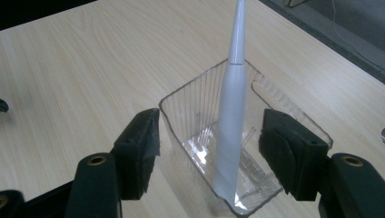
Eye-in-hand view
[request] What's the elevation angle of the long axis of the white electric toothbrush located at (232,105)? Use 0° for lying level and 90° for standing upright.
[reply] 41 deg
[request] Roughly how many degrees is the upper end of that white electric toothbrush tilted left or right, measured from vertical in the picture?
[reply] 5 deg right
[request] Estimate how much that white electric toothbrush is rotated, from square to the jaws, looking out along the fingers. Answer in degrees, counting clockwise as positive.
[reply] 2
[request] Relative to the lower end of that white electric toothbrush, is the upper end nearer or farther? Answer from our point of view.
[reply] nearer
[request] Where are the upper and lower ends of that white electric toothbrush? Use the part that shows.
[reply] (241,0) and (224,206)
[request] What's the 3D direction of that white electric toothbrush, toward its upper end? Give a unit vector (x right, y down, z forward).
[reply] [0.04, -0.98, -0.19]
